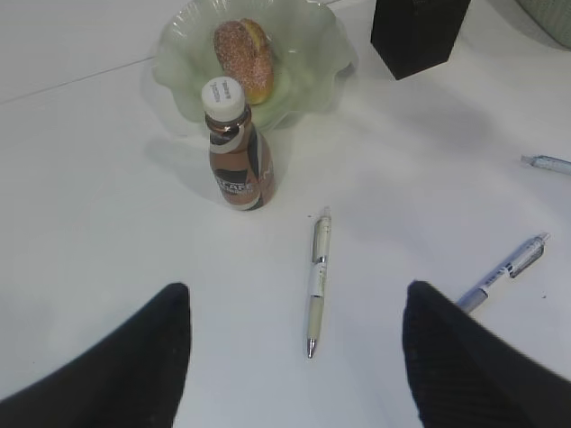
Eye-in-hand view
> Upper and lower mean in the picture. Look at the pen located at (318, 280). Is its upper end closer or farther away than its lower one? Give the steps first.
Ends: upper (324, 207); lower (311, 358)
Axis, lower to upper (right, down, forward): x=0.12, y=-0.91, z=0.40
Result: Farther away
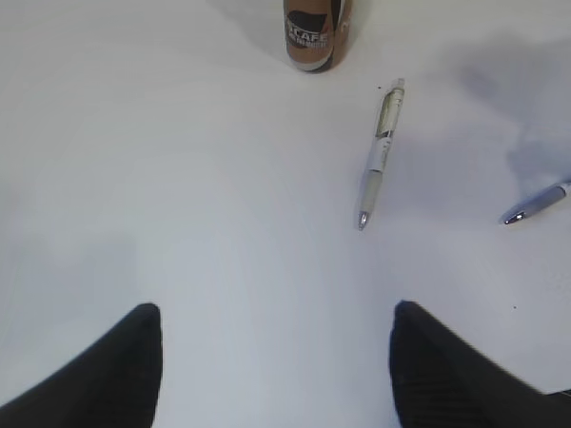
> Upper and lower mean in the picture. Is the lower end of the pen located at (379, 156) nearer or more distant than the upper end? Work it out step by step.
Ends: lower (361, 230); upper (398, 78)
Axis, upper to lower (right, down, forward): x=-0.26, y=0.94, z=-0.24
Result: Nearer
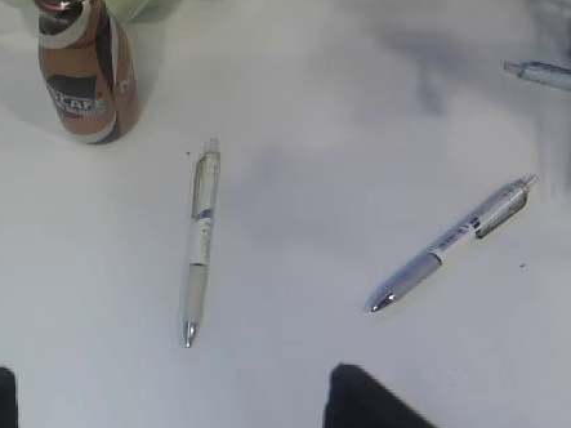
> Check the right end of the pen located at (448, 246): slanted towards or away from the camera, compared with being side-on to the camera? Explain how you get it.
Ends: right (537, 177); left (368, 307)
Axis, left to right (right, down, forward): x=0.76, y=-0.56, z=0.33
Result: Away
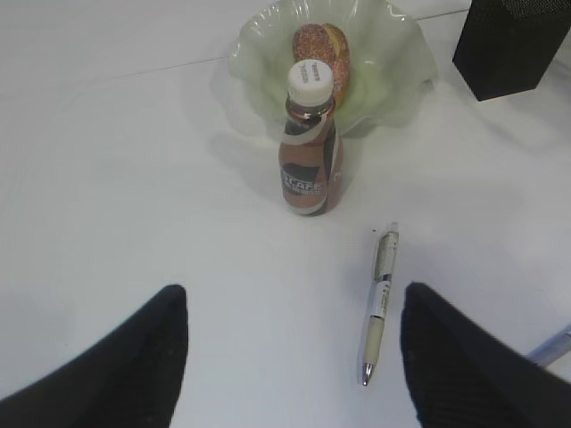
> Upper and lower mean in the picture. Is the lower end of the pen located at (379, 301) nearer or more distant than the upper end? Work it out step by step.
Ends: lower (366, 386); upper (391, 222)
Axis, upper to lower (right, down, forward): x=-0.25, y=0.84, z=-0.48
Result: Nearer
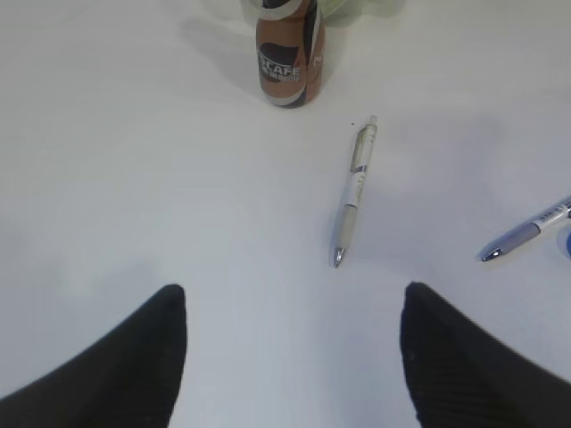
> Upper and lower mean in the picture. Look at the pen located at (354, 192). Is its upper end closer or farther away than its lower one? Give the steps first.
Ends: upper (371, 115); lower (337, 268)
Axis, lower to upper (right, down, forward): x=0.25, y=-0.91, z=0.33
Result: Farther away
